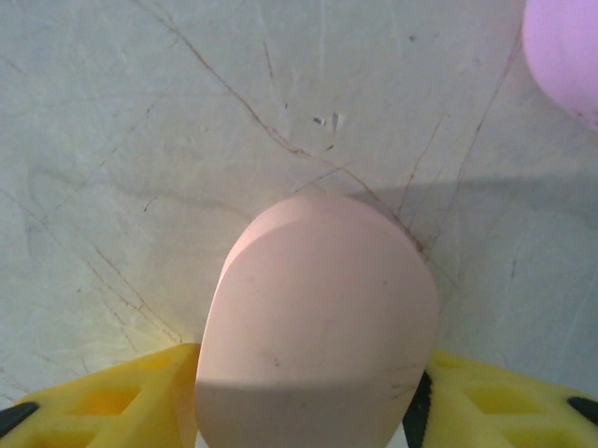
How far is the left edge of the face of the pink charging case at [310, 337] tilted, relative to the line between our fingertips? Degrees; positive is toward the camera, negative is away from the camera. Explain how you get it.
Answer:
Normal (right, down, forward): [0.04, 0.24, -0.97]
Line between the fingertips: [1.00, -0.01, 0.00]
Result: 2
